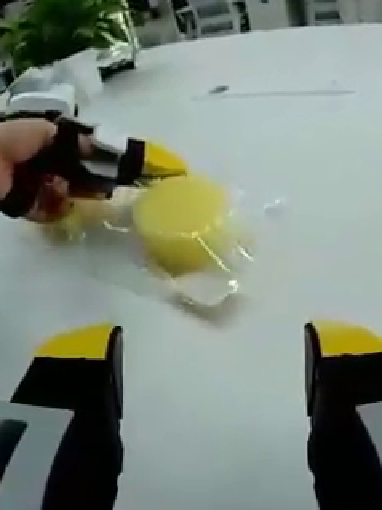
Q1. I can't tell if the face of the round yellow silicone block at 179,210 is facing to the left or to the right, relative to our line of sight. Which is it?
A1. left

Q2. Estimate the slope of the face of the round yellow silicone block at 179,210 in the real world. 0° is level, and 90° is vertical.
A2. 6°

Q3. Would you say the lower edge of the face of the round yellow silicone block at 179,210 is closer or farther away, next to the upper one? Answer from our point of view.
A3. closer

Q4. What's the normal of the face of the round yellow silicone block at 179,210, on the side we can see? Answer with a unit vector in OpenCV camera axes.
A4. x=-0.30, y=-0.59, z=-0.75

